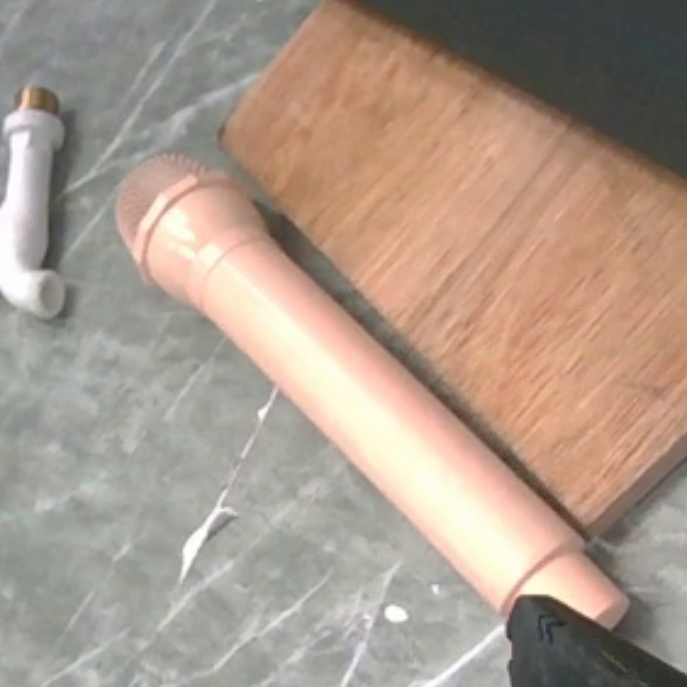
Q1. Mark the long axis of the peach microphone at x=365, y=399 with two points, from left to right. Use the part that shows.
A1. x=130, y=171 and x=604, y=632

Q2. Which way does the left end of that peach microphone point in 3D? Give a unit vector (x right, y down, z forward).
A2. x=-0.62, y=-0.59, z=0.52

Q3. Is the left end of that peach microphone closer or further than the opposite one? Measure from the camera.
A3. Further

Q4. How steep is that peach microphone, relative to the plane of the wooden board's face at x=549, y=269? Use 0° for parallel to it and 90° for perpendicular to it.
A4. 5°

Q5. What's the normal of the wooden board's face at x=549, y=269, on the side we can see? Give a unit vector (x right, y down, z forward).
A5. x=-0.52, y=-0.32, z=-0.80

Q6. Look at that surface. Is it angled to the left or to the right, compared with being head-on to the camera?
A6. Left

